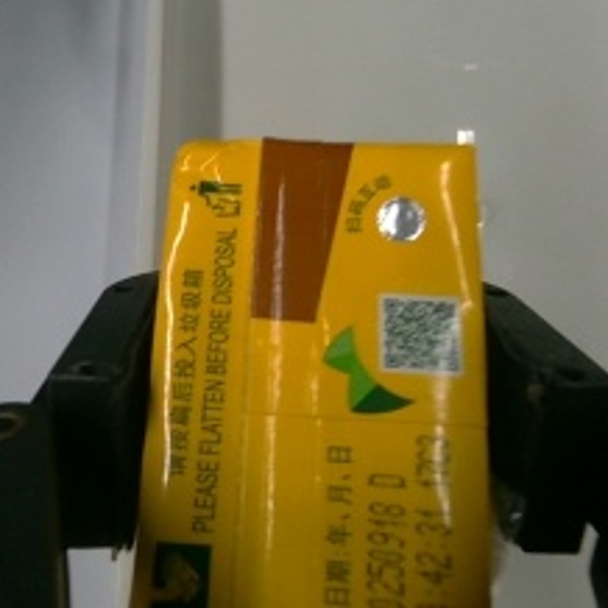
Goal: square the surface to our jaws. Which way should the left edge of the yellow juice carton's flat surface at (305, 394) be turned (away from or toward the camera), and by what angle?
turn it toward the camera by 1°
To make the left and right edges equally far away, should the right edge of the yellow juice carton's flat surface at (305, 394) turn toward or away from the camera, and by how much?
turn it toward the camera by 5°
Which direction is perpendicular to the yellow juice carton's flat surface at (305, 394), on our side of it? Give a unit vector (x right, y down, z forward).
[0.09, -0.21, -0.97]
